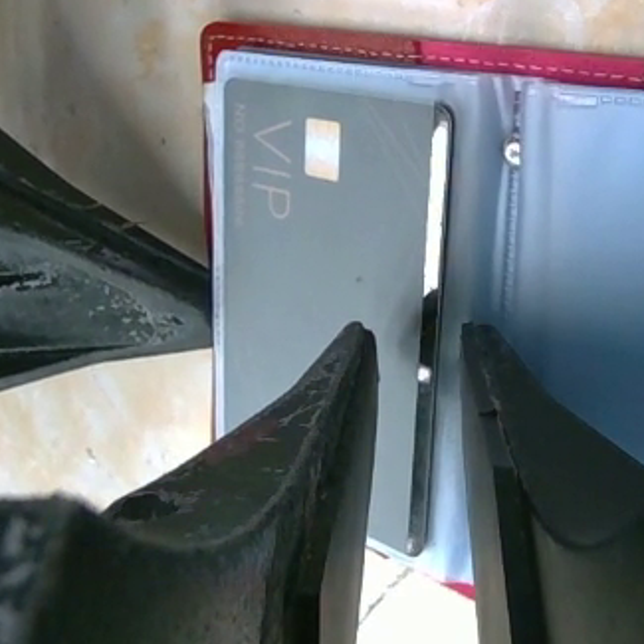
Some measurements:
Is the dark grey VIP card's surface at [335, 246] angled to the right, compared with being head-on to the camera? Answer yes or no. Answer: No.
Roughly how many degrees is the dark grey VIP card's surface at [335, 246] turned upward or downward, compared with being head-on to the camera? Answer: Downward by 15°.
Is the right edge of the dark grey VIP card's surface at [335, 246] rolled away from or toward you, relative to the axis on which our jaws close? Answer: Toward me.
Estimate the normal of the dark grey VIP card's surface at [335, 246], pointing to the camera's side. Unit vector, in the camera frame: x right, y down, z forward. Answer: x=-0.67, y=0.26, z=-0.70
